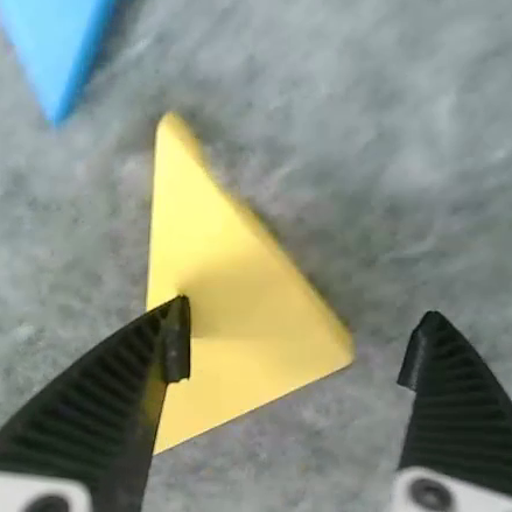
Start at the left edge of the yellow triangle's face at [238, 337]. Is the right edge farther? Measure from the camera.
no
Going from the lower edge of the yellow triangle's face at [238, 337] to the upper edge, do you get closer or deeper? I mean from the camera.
closer
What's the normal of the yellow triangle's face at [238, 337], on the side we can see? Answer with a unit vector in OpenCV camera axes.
[-0.10, 0.48, -0.87]
